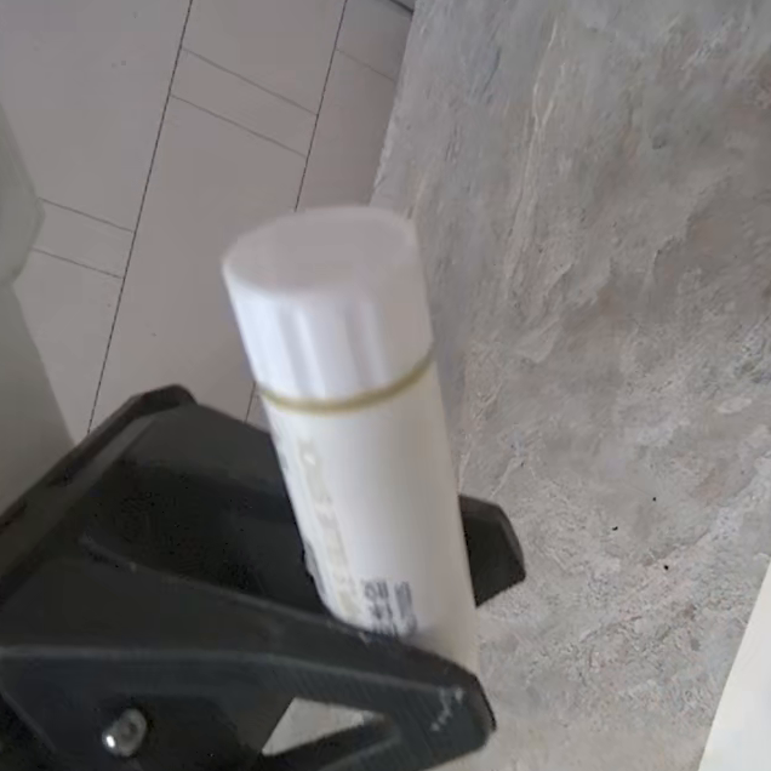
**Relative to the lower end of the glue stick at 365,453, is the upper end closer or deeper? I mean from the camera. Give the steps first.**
Ends: upper 302,212; lower 425,687
Axis, lower to upper (right, down, forward): (-0.20, -0.85, -0.49)
Result: Closer.

